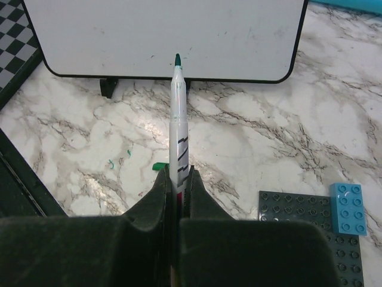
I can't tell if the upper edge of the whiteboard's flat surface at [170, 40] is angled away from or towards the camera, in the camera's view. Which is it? Towards the camera
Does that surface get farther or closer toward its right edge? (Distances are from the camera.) Closer
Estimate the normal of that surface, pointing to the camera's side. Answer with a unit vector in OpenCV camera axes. (-0.13, 0.64, -0.75)
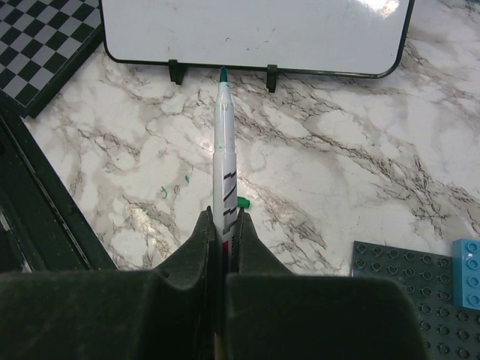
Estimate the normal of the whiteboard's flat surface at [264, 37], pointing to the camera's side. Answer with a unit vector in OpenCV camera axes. (-0.27, 0.37, -0.89)
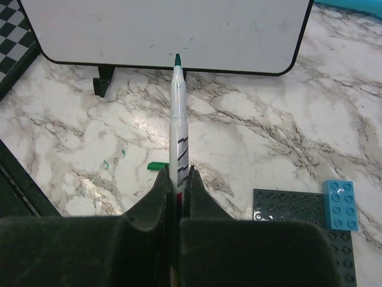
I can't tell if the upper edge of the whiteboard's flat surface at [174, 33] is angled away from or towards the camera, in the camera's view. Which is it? Towards the camera
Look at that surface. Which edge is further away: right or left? The left edge
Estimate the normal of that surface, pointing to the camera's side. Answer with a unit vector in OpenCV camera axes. (-0.12, 0.73, -0.67)
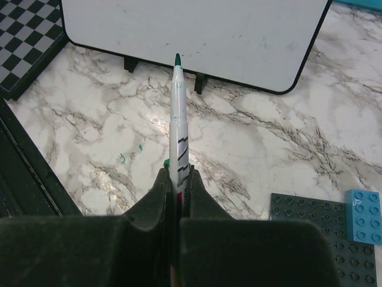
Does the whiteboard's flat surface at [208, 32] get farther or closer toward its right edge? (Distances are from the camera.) Closer
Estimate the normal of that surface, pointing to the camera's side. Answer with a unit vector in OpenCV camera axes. (-0.27, 0.58, -0.76)
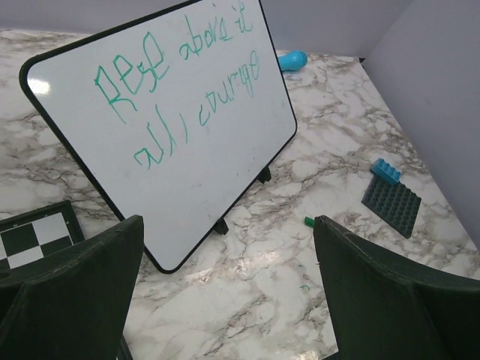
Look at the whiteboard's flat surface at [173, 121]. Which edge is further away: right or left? The right edge
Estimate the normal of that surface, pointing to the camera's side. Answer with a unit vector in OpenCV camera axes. (0.75, 0.05, -0.66)
